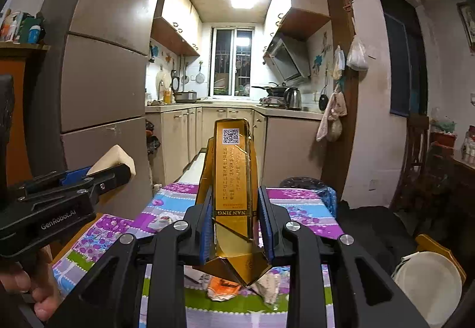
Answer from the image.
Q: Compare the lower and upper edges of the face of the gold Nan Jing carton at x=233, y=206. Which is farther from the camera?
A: Upper.
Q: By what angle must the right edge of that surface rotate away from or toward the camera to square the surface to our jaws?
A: Turn it toward the camera by 1 deg.
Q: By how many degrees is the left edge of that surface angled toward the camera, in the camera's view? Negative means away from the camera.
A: 1
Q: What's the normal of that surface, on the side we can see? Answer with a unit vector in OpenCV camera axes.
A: x=0.03, y=-0.38, z=-0.93
